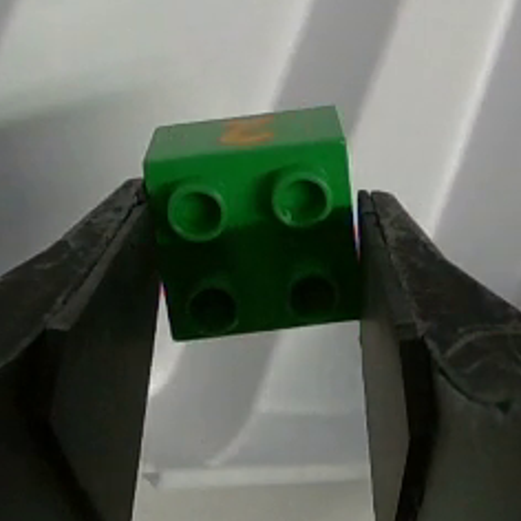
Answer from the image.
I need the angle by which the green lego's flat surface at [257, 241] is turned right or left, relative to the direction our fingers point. Right by 2°.
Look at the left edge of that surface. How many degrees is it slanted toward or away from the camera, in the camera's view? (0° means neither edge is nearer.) Away by 1°.
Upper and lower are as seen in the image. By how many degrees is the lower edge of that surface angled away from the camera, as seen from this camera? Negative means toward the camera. 24
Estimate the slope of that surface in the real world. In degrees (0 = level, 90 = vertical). 41°.
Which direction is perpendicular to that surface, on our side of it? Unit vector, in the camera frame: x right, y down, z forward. (-0.02, 0.42, -0.91)
